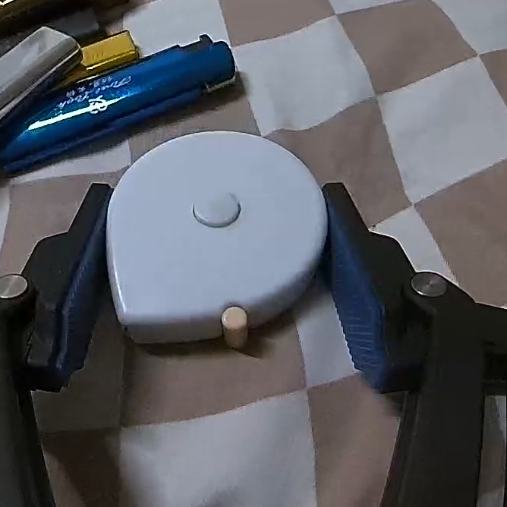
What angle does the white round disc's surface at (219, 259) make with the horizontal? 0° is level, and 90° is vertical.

5°.

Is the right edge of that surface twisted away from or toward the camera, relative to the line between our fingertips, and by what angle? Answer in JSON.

{"direction": "toward", "degrees": 2}

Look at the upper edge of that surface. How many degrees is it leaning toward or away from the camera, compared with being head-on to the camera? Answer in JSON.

{"direction": "away", "degrees": 25}

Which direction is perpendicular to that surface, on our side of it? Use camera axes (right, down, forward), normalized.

(0.03, -0.43, -0.90)

